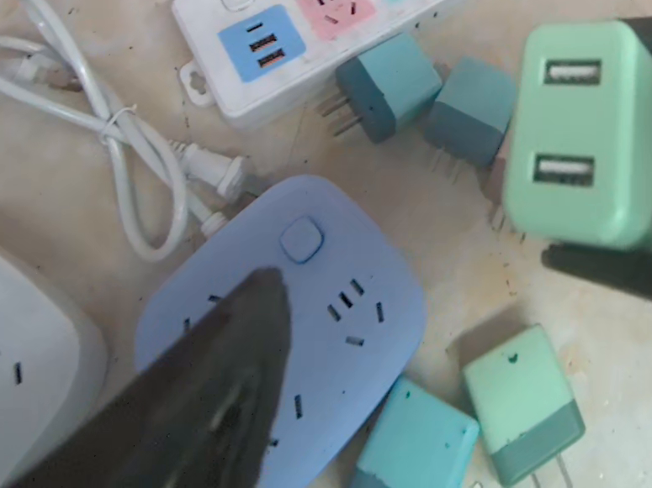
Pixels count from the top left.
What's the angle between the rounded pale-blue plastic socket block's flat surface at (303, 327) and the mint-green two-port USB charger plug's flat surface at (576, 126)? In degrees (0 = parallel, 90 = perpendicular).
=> 36°.
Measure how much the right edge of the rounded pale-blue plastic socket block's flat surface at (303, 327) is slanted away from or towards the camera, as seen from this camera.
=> Towards by 8°.
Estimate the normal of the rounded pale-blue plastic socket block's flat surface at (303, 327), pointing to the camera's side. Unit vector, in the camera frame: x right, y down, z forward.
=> (-0.11, -0.19, -0.98)
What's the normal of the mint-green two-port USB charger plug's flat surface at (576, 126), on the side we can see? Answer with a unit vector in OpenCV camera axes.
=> (-0.67, -0.08, -0.74)
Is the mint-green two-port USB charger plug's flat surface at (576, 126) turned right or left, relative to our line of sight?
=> Left.
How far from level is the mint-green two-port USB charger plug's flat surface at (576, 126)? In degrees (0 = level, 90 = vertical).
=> 36°.
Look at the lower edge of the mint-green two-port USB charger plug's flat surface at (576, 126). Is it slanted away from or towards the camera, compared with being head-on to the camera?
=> Towards.
